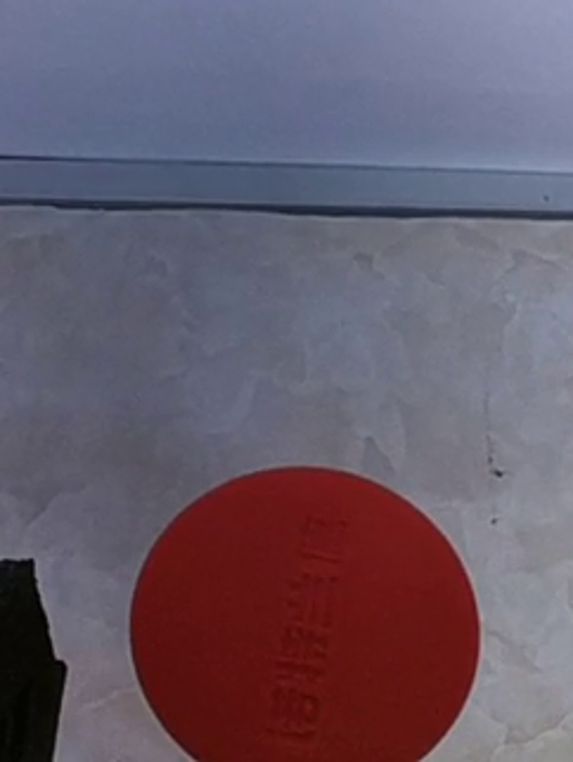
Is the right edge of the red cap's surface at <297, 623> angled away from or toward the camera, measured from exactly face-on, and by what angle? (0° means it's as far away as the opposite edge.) away by 2 degrees
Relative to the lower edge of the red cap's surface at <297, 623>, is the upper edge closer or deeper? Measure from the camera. deeper
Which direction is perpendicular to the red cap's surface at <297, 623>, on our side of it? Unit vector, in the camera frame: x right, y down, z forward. (0.04, -0.43, -0.90)
